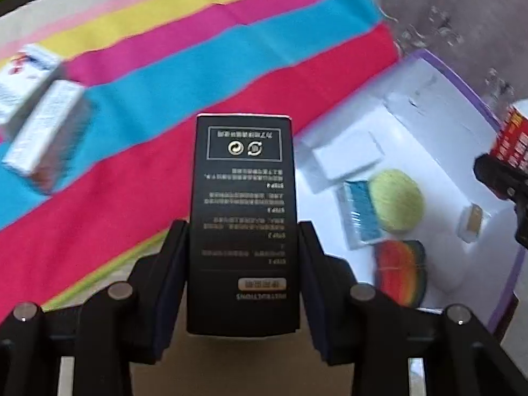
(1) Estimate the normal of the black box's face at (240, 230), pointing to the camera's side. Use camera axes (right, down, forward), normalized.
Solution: x=0.18, y=-0.26, z=-0.95
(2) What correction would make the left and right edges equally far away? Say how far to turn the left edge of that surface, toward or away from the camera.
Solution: turn it away from the camera by 6°
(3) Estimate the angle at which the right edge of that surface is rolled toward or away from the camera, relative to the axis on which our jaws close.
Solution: away by 6°
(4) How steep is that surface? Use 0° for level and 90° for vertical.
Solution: 8°
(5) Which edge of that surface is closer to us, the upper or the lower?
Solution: lower
